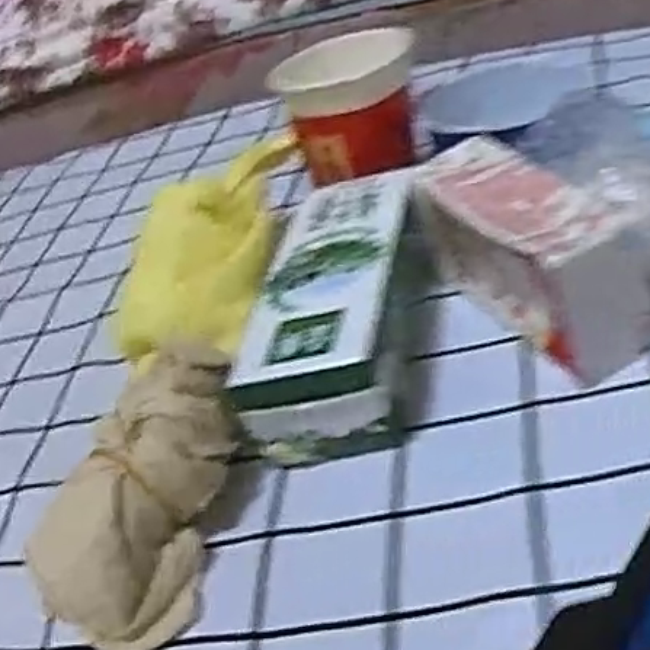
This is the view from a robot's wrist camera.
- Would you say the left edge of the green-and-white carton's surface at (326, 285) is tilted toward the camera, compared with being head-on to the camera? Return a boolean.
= False
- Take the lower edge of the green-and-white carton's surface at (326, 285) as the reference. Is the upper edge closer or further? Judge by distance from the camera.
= Further
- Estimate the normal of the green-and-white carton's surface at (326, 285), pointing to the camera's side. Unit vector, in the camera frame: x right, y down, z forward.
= (-0.35, -0.78, -0.53)
